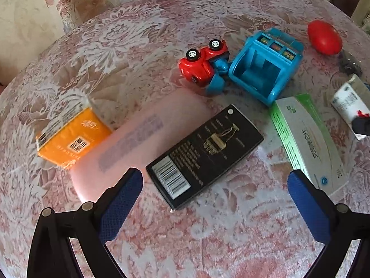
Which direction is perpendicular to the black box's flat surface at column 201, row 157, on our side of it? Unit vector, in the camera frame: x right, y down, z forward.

(-0.14, -0.32, -0.94)

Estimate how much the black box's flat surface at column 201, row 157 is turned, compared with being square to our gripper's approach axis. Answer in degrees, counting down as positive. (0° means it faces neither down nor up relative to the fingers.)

-41

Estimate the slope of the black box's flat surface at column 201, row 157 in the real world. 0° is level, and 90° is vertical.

3°

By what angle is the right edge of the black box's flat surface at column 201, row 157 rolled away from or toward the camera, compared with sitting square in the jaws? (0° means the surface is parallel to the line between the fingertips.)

0°

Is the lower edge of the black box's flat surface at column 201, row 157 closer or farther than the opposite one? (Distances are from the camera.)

Closer

